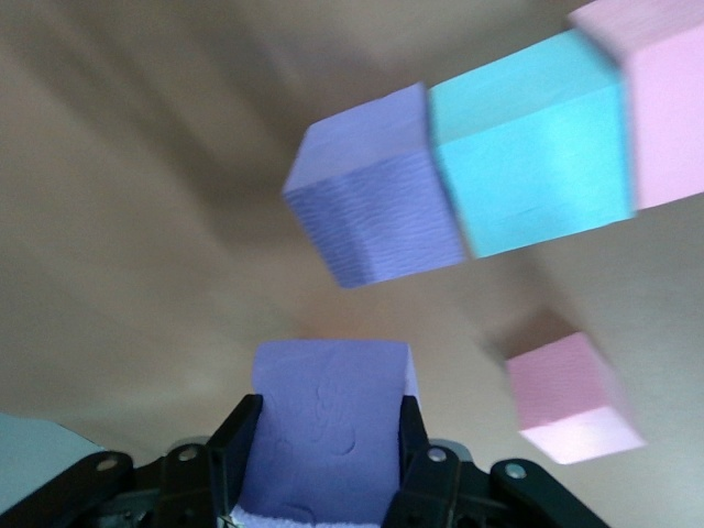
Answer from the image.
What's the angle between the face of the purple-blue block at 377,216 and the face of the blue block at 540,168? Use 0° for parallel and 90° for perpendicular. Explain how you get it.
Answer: Normal (right, down, forward): [-0.10, 0.66, -0.74]
Other normal: [-0.10, 0.67, -0.74]
Result: 1 deg
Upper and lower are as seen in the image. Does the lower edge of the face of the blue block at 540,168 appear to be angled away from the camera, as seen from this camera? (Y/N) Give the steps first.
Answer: Normal (right, down, forward): [-0.10, 0.67, -0.74]
Result: Y
